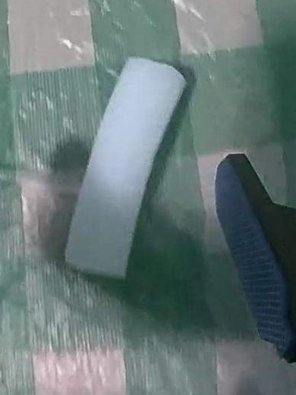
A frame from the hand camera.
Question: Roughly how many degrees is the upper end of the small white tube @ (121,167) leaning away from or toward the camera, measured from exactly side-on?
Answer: Toward by 2°.

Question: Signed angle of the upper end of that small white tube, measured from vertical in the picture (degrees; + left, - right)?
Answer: -16

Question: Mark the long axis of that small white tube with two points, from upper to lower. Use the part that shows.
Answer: (151,60) and (88,273)

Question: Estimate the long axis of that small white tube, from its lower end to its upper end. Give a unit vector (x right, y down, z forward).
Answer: (0.27, -0.96, -0.08)

